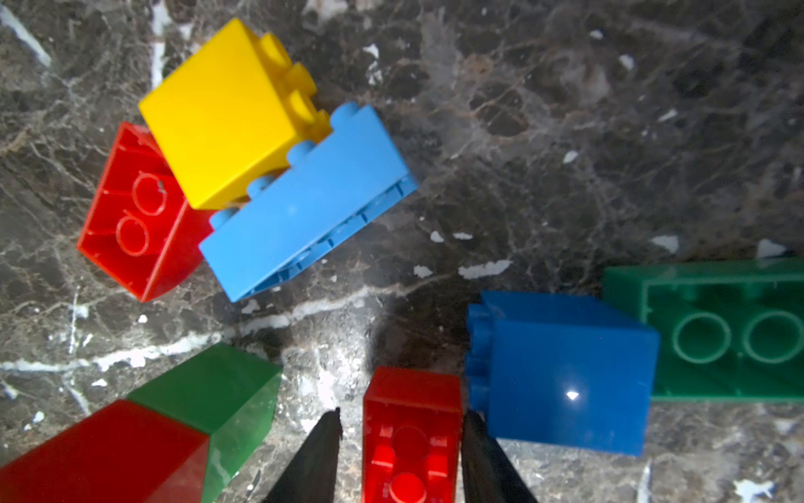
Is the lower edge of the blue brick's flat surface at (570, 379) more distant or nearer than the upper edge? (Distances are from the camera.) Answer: More distant
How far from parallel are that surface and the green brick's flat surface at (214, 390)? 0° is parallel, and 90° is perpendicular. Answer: 87 deg
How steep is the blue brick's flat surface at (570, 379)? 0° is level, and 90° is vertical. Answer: 1 deg
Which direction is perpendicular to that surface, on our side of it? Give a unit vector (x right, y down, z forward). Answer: (-0.13, 0.11, -0.99)
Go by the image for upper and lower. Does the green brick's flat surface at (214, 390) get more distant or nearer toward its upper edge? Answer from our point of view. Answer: More distant
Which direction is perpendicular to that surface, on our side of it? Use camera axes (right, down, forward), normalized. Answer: (0.28, -0.94, -0.18)
